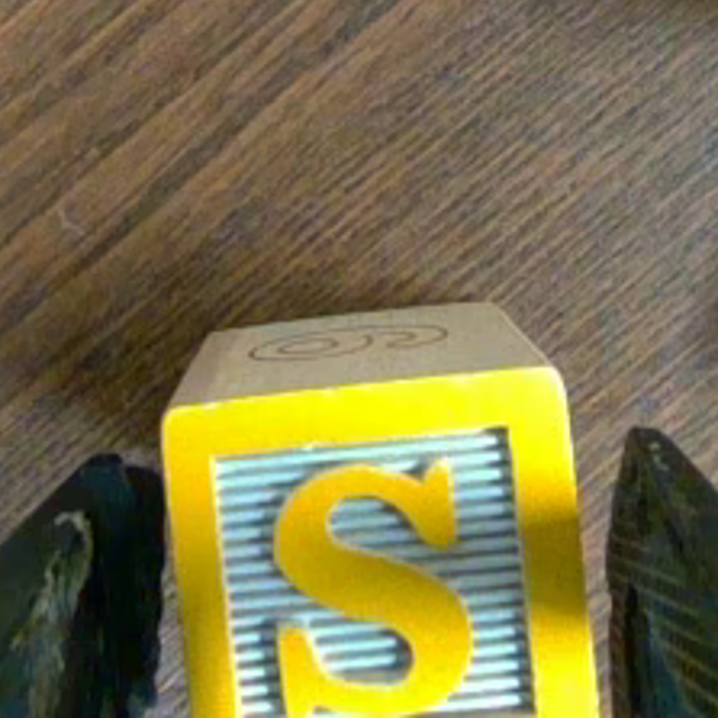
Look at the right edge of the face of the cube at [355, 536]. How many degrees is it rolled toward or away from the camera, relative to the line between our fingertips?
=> 1 degree away
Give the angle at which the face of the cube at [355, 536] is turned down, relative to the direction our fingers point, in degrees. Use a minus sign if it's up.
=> -25
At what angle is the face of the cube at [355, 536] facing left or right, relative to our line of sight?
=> 2 degrees right
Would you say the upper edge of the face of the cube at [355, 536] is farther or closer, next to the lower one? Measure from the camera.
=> closer
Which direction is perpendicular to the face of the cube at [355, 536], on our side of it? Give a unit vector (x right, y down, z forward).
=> x=0.03, y=0.22, z=-0.98
